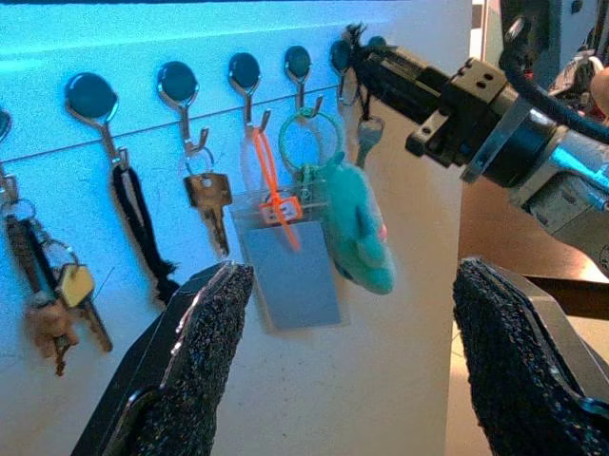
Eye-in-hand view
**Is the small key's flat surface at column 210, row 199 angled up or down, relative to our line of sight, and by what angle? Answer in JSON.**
{"direction": "down", "degrees": 23}

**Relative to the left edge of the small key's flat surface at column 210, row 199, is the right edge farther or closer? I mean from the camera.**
farther

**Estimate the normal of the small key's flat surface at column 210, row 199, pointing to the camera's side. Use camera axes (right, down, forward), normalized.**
x=0.43, y=0.44, z=-0.79

